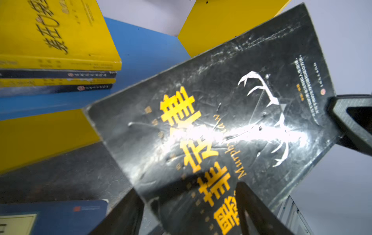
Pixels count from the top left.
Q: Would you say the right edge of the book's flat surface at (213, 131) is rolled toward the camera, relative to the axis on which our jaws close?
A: No
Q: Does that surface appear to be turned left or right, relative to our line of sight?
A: Right
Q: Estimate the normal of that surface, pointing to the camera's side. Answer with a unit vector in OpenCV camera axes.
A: (0.34, -0.03, -0.94)
